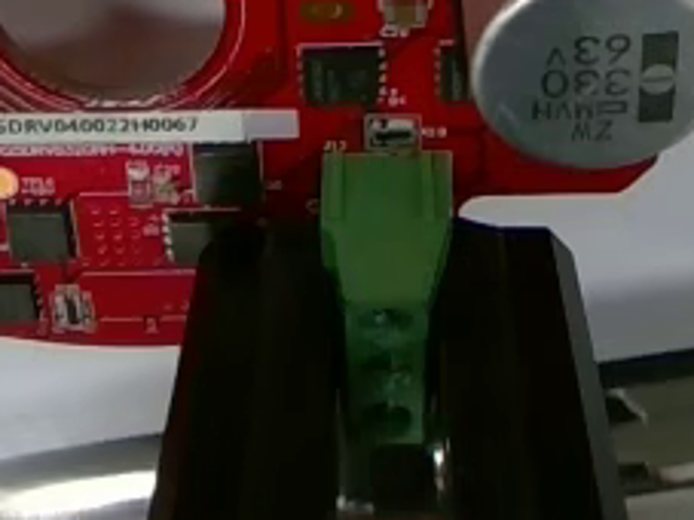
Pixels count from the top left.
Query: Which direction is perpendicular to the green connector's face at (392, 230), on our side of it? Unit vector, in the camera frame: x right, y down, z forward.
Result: (-0.07, -0.40, -0.91)
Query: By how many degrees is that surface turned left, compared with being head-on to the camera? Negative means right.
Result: 3
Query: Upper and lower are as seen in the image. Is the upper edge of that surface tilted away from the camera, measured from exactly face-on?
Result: Yes.
